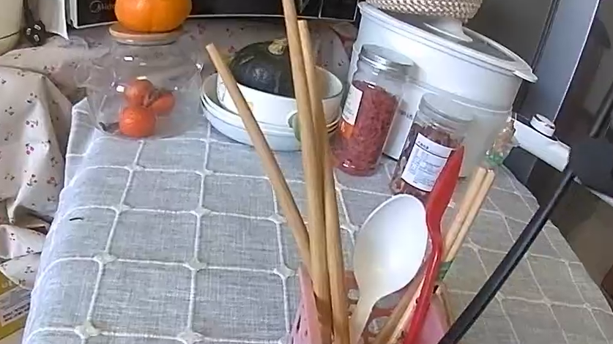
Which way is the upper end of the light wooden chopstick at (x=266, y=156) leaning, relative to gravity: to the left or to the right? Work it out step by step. Ends: upper (x=210, y=43); lower (x=317, y=272)
Axis, lower to upper (right, down, forward): (-0.37, -0.90, -0.22)
Up: (0.21, -0.85, -0.48)
Result: Left.
